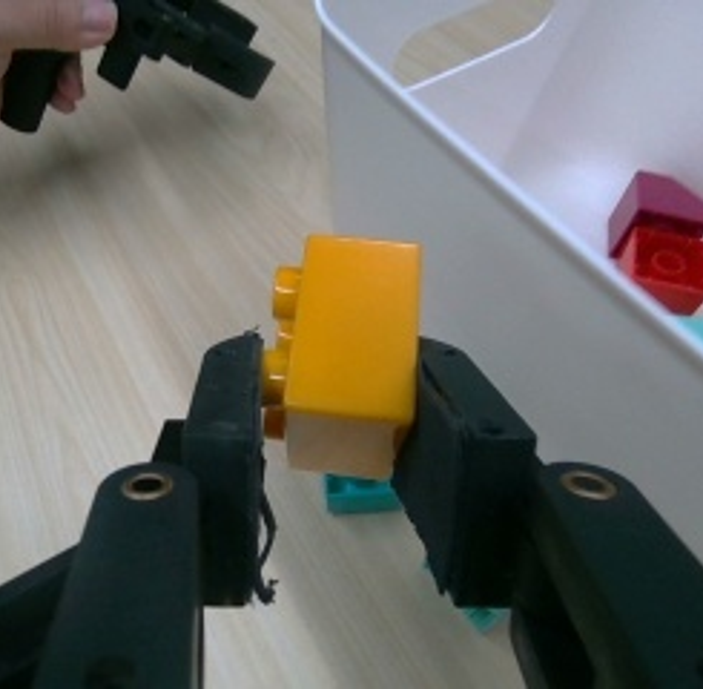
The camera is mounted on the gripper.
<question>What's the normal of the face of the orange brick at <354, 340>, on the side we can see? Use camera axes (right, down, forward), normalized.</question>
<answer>x=0.10, y=-0.45, z=-0.89</answer>
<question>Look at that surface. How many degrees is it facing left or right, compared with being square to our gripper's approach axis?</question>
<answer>Left by 1°</answer>
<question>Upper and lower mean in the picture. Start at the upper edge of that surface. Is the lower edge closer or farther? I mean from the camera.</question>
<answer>Closer</answer>
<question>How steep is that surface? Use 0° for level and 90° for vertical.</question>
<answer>9°</answer>
